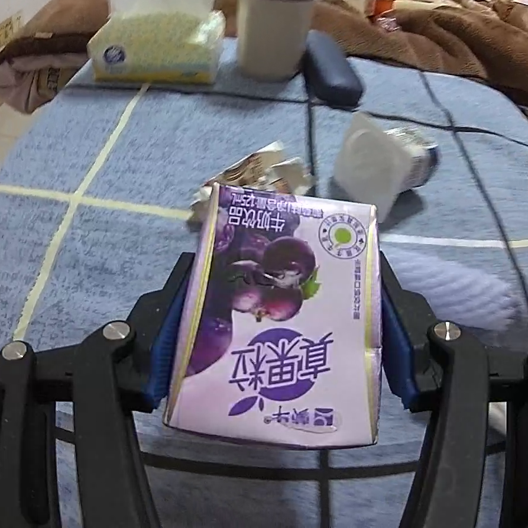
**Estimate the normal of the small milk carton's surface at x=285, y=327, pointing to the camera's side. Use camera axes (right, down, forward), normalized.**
[0.06, -0.33, -0.94]

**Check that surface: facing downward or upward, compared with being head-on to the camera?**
upward

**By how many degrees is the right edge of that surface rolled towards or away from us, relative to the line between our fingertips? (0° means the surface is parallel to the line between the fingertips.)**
away from us by 5°

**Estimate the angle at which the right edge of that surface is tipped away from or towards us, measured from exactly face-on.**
away from us by 6°

